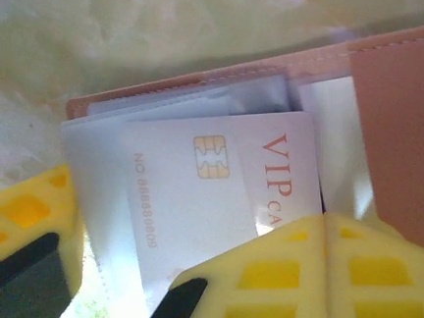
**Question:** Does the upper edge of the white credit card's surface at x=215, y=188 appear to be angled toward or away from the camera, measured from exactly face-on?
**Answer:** Toward

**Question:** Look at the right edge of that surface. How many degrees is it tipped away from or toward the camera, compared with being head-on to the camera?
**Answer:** Toward by 29°

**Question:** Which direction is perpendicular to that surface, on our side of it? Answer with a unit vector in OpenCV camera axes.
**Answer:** [-0.47, 0.29, -0.84]

